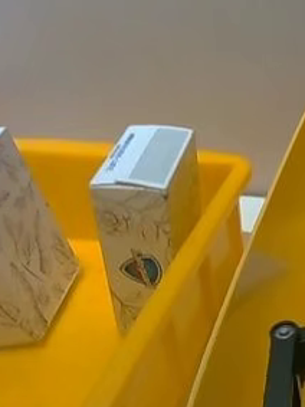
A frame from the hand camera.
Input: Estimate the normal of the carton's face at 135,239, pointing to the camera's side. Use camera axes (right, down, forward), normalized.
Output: [-0.28, 0.56, -0.78]
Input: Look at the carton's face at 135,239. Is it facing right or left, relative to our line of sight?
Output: left
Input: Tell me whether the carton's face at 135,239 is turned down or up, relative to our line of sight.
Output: down
